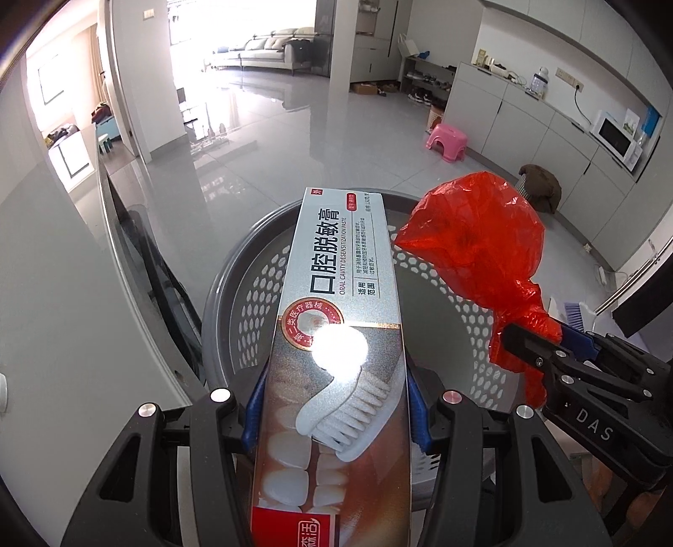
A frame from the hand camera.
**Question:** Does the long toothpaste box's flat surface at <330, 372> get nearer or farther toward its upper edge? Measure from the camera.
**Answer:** Farther.

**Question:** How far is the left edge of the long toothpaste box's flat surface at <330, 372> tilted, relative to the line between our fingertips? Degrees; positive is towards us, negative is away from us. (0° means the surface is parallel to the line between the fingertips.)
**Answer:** 4

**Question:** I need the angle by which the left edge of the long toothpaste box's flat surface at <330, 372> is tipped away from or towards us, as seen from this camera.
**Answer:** Towards by 3 degrees.

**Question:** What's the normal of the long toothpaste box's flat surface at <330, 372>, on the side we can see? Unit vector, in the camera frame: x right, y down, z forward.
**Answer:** [0.07, -0.65, -0.76]

